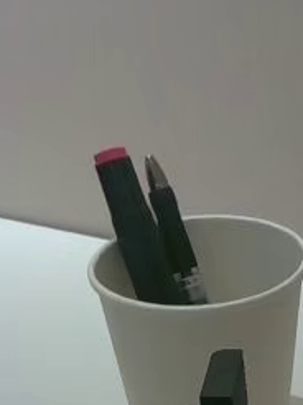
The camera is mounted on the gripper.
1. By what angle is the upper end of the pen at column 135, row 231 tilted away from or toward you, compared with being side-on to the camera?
1 degree away.
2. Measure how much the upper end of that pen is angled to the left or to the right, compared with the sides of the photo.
19 degrees left.
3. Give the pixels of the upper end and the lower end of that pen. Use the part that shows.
column 108, row 149 and column 162, row 310
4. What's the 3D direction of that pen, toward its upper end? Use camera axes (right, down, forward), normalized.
x=-0.30, y=-0.95, z=0.05
